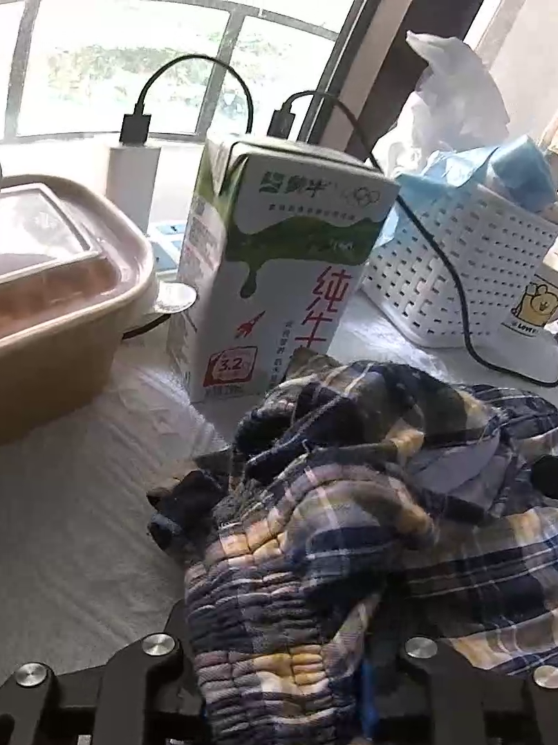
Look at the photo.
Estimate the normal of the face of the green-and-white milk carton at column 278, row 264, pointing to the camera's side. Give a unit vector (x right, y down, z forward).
x=0.40, y=0.65, z=-0.65

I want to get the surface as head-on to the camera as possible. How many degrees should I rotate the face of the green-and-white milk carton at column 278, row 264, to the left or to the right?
Turn it 27° left.

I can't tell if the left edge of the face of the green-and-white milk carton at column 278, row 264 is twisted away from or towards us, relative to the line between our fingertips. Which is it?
Towards.

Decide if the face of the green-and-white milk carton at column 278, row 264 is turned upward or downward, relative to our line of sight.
Down.

